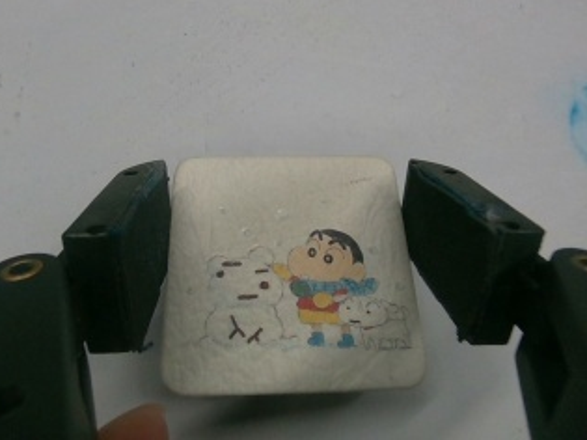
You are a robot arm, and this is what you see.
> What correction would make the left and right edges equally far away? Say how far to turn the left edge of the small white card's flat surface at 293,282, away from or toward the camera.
Turn it away from the camera by 4 deg.
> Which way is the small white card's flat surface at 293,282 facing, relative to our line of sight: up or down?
Up.
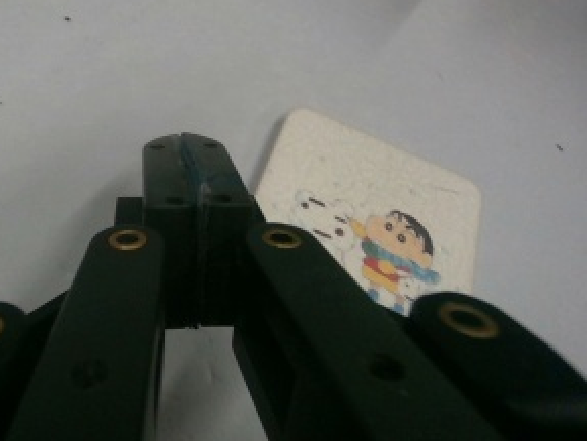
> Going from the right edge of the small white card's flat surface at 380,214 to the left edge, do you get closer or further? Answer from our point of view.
Closer.
